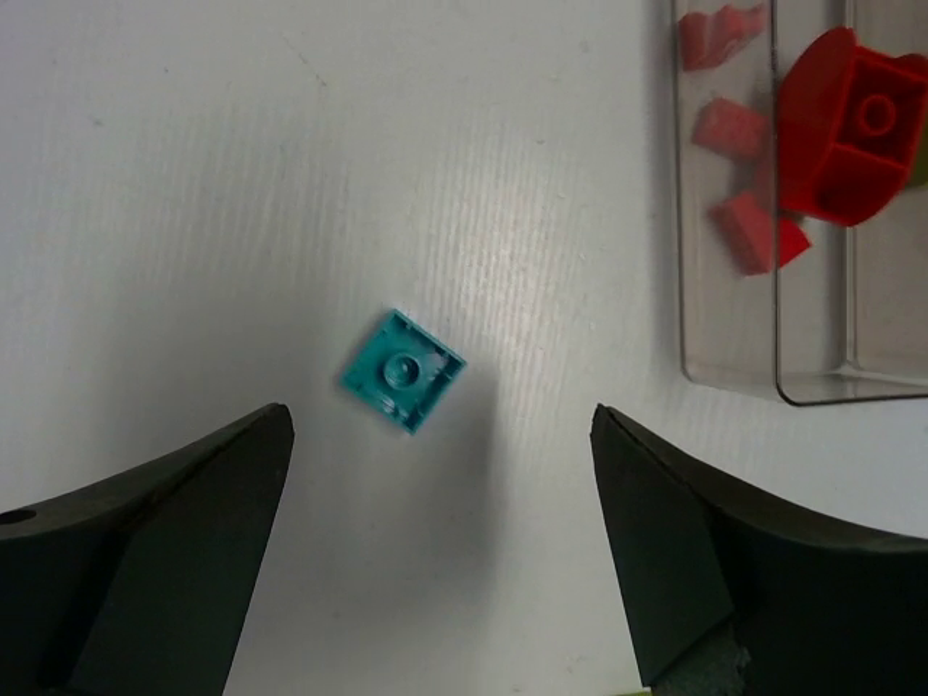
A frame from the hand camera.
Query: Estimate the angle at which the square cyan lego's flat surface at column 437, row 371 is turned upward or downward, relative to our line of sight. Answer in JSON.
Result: {"direction": "down", "degrees": 3}
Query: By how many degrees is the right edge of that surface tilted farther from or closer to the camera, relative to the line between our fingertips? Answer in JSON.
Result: {"direction": "farther", "degrees": 4}
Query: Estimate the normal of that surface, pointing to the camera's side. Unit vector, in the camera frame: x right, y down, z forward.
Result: (0.07, 0.00, -1.00)
